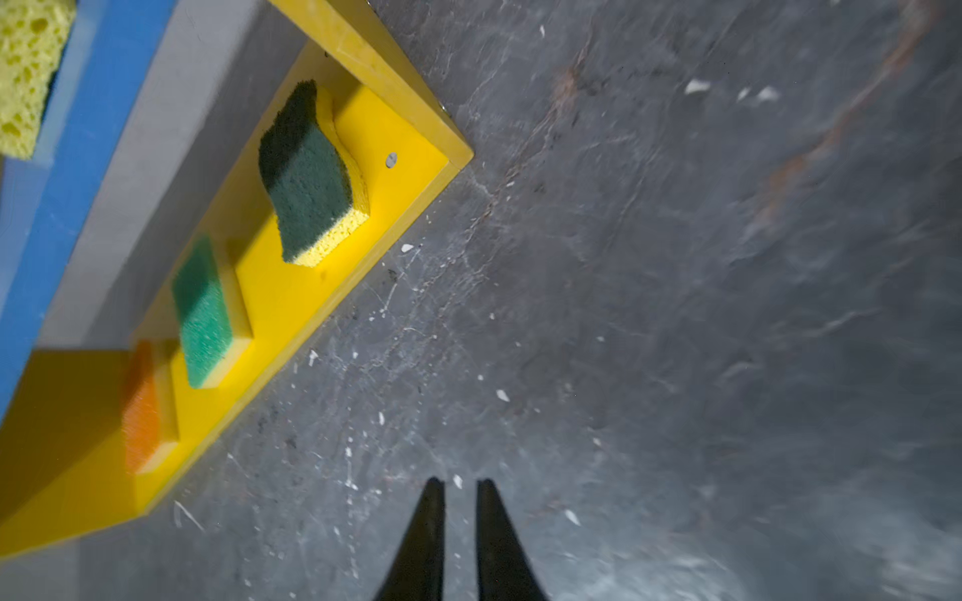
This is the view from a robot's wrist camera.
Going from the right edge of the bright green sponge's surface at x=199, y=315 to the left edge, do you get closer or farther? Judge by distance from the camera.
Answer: farther
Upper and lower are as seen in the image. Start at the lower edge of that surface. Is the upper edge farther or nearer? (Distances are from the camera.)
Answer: farther
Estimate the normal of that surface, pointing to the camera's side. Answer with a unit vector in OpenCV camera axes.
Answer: x=-0.45, y=-0.11, z=-0.89
